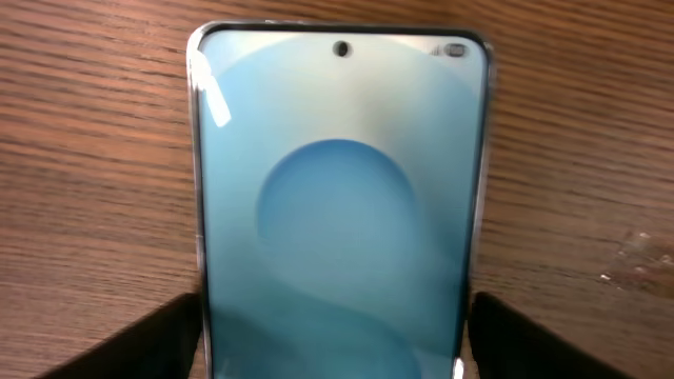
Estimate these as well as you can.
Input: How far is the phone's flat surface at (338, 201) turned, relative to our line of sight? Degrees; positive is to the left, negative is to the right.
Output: -2
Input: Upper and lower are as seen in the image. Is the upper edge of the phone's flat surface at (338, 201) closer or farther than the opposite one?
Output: closer
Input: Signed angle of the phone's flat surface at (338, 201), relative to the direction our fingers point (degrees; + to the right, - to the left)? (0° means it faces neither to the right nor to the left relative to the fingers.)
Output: 2
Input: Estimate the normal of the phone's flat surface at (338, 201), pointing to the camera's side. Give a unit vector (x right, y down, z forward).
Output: (0.02, 0.17, -0.99)
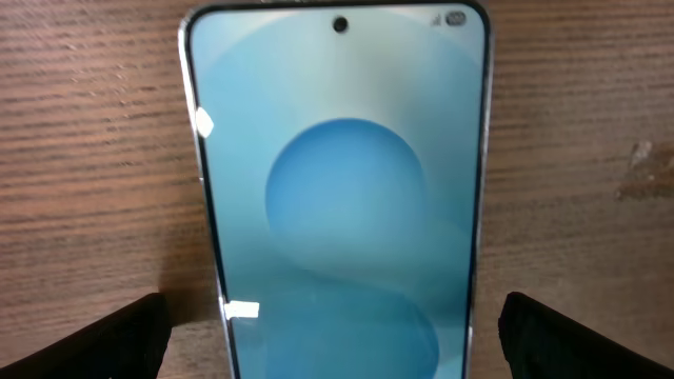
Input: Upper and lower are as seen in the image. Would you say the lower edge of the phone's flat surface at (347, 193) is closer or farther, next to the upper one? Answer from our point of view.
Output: farther
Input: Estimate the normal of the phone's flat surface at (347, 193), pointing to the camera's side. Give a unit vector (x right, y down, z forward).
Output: (0.08, 0.26, -0.96)
